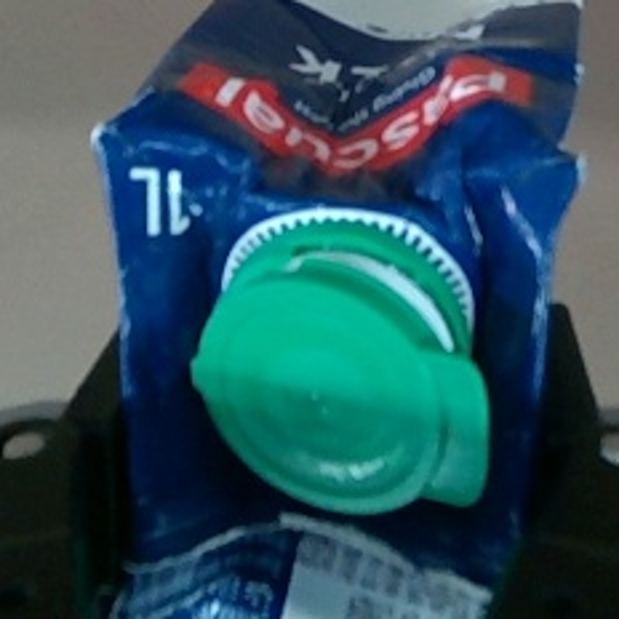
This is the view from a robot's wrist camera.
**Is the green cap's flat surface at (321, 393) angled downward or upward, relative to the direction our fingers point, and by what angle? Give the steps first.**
Normal (right, down, forward): x=-0.32, y=0.47, z=-0.82
Fingers: x=0.09, y=-0.41, z=0.91
Result: downward by 5 deg

